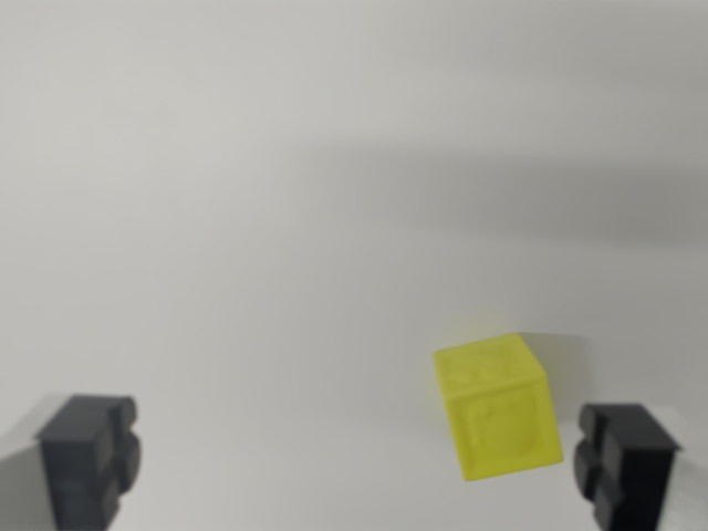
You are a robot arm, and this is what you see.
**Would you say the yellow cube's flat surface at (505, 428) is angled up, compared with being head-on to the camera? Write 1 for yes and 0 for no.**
0

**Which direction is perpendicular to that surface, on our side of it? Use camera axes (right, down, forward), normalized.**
(-0.05, 0.26, -0.96)

